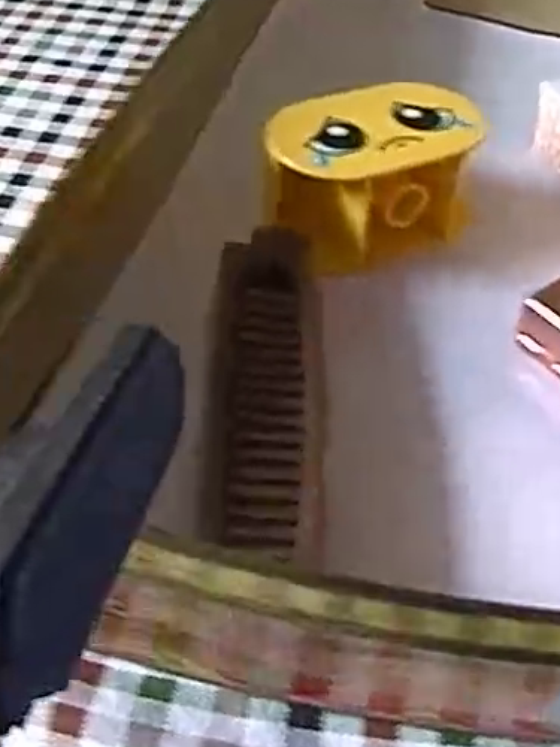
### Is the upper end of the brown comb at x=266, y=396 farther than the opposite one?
Yep

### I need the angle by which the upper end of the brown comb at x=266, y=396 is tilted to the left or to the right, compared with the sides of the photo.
To the right by 1 degree

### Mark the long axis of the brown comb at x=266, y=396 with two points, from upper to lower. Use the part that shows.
x=271, y=227 and x=266, y=564

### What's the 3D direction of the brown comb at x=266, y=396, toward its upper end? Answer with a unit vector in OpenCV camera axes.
x=0.01, y=-0.73, z=0.68

